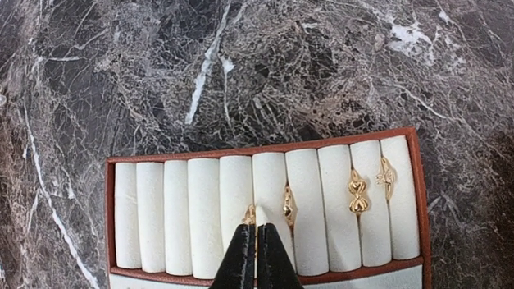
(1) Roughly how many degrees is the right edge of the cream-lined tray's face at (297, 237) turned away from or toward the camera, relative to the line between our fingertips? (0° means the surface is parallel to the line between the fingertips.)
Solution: Toward by 11°
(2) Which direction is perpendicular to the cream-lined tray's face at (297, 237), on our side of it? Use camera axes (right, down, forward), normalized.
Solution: x=-0.19, y=-0.17, z=-0.97
